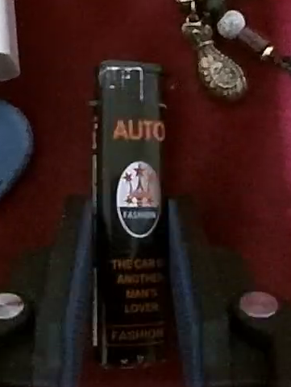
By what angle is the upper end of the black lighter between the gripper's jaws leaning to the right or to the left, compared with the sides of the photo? 1° to the left.
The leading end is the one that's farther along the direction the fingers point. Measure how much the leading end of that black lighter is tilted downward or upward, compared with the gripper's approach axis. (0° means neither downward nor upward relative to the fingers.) 60° upward.
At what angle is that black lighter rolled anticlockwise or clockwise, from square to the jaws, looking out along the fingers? 1° anticlockwise.
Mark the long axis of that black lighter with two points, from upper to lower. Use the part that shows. (127,60) and (132,368)
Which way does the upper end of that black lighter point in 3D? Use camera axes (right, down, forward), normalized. (-0.02, -1.00, 0.03)
